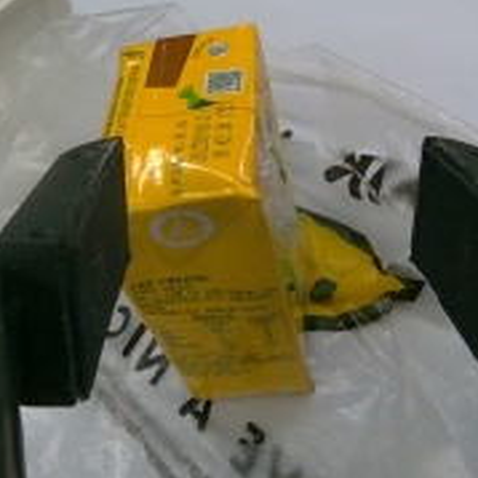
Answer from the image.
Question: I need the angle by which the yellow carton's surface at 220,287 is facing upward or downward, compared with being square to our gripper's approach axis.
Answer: 27° down

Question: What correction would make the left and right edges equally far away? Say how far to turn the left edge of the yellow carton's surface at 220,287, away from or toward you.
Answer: Turn it 2° toward me

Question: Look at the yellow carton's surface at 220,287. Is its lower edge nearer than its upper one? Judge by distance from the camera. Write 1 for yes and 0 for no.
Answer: 0

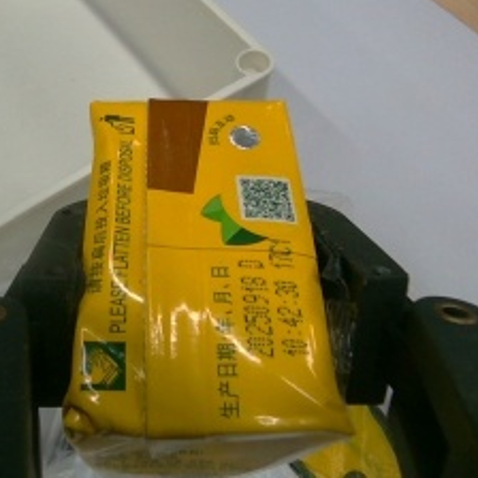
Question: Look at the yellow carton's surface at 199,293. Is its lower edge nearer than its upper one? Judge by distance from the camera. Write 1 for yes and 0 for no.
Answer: 1

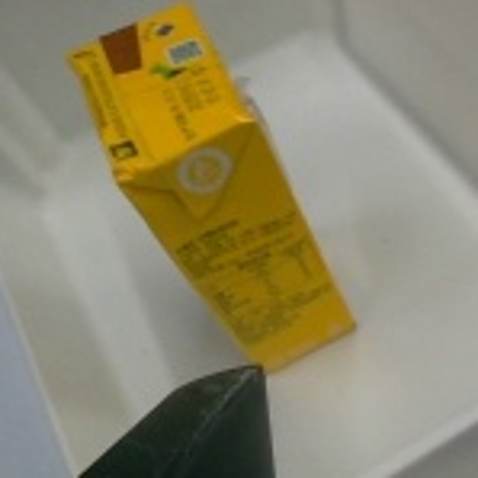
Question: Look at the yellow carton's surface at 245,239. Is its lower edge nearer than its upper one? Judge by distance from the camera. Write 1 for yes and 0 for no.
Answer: 0

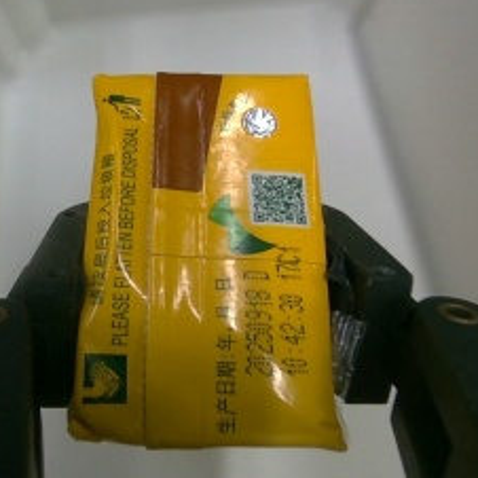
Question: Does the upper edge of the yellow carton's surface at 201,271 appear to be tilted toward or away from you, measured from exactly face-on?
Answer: Away

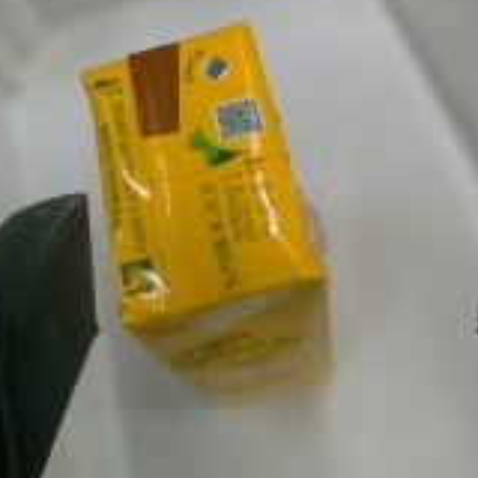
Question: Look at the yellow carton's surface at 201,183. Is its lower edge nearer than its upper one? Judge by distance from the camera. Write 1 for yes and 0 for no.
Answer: 1

